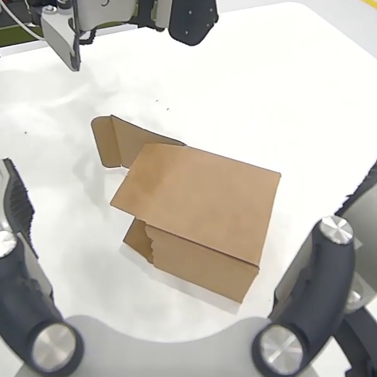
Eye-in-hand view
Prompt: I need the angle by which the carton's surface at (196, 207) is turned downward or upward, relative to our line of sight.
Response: 27 deg up

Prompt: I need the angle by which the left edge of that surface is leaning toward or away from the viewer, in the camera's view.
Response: 0 deg

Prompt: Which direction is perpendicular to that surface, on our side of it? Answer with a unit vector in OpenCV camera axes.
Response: [-0.01, -0.51, -0.86]

